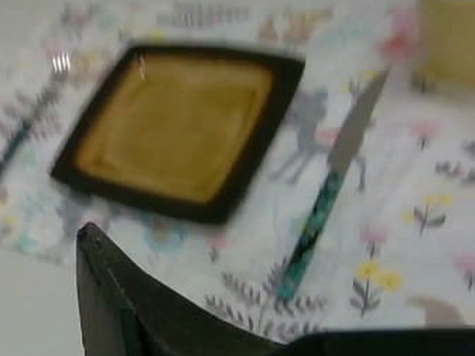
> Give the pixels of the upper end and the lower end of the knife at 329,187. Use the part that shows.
379,68 and 282,301
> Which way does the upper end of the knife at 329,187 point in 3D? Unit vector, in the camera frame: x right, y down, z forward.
[0.37, -0.79, 0.48]
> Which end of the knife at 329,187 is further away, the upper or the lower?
The upper end.
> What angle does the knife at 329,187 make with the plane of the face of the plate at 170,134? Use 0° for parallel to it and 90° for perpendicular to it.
0°.
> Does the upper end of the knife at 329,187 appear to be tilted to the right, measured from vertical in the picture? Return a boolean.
True
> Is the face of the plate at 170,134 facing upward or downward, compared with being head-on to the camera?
Upward.
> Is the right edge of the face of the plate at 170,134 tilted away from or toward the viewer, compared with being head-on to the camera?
Toward the viewer.
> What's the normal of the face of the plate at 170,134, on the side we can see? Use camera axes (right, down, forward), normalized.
[-0.18, -0.56, -0.81]
